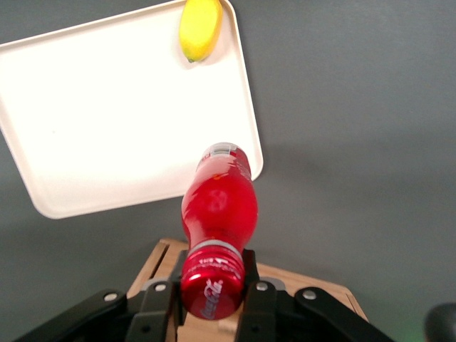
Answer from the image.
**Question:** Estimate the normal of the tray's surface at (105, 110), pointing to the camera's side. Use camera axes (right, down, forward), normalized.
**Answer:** [-0.04, 0.24, -0.97]

